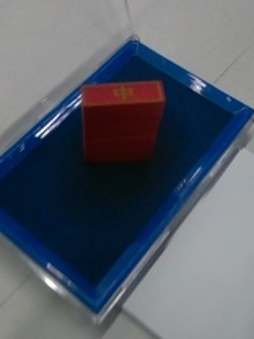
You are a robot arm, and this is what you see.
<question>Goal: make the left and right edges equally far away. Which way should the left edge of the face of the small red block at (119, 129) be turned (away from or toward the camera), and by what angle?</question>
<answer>turn it away from the camera by 5°</answer>
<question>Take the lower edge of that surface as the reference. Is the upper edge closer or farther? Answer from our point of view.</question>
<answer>closer</answer>
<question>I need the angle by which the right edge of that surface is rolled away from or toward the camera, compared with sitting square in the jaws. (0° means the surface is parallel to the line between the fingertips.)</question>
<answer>away by 2°</answer>
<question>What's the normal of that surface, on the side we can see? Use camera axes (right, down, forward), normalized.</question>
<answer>(0.06, 0.86, -0.50)</answer>
